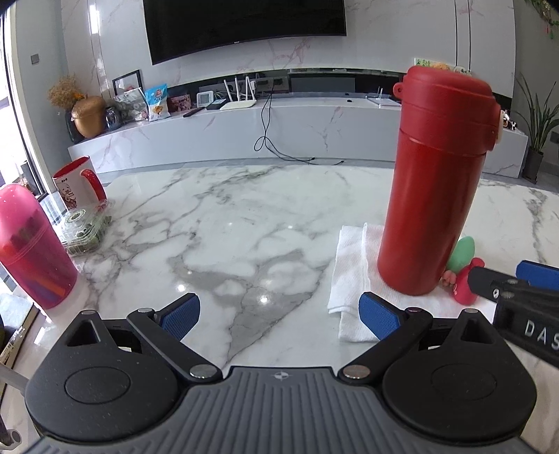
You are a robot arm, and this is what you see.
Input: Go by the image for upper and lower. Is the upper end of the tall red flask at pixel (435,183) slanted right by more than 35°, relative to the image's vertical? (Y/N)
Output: N
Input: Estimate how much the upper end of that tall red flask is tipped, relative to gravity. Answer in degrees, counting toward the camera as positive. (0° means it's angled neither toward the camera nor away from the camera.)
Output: 0
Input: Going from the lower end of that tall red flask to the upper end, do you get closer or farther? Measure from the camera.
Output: Closer.
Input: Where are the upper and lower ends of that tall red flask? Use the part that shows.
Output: (455,72) and (398,291)
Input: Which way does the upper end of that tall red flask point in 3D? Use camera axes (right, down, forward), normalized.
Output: (-0.07, -0.78, -0.62)
